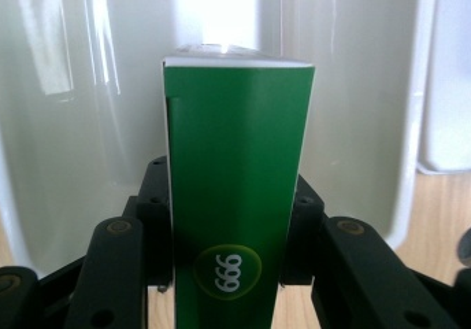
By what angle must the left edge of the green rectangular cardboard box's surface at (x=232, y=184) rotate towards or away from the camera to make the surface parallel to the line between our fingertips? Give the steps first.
Normal (right, down, forward): x=0.12, y=0.35, z=-0.93
Line between the fingertips: x=0.99, y=0.01, z=0.15
Result: turn it 1° towards the camera
